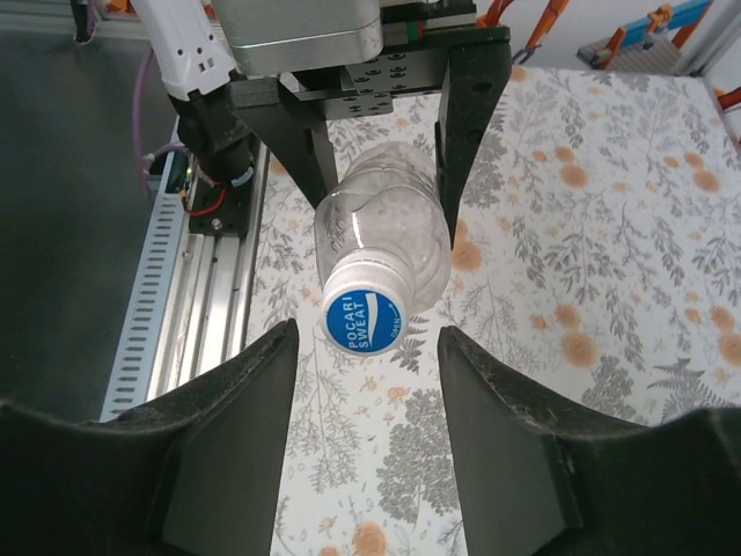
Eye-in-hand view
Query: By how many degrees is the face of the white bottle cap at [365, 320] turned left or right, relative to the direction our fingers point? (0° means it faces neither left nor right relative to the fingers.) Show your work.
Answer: Normal (right, down, forward): x=-0.06, y=0.40, z=-0.92
Fingers: x=0.01, y=-0.77, z=0.64
Result: 3 degrees left
